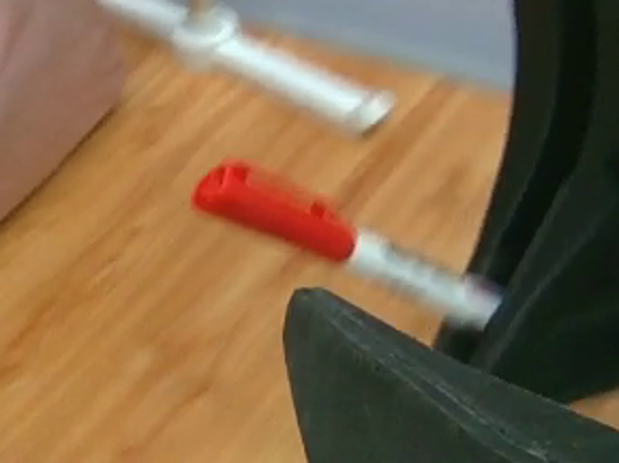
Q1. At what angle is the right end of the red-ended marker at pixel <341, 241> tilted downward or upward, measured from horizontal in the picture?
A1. 25 degrees down

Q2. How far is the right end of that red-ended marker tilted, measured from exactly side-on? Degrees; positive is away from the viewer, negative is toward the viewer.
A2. 36

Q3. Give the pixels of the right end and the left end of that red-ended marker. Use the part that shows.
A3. <495, 311> and <201, 176>

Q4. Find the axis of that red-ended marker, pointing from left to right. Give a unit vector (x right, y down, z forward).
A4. x=0.76, y=0.36, z=0.54

